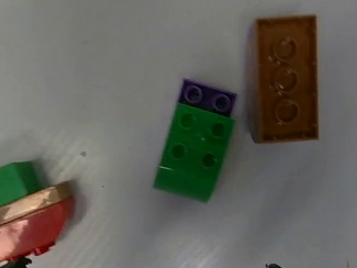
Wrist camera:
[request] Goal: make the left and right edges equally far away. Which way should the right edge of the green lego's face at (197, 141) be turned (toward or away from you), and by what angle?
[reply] Turn it 5 degrees toward me
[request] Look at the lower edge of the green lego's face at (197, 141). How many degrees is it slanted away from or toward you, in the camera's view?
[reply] 1 degree toward me
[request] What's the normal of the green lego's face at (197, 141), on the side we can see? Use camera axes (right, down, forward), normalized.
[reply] [0.04, -0.03, -1.00]
